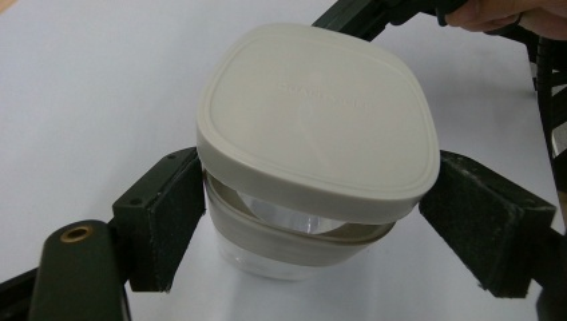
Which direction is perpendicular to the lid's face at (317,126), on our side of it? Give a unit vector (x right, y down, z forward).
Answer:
(0.14, -0.55, -0.82)
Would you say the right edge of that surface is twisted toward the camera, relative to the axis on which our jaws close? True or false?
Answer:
false
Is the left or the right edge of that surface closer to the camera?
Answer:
left
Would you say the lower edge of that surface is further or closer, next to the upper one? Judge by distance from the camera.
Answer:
closer
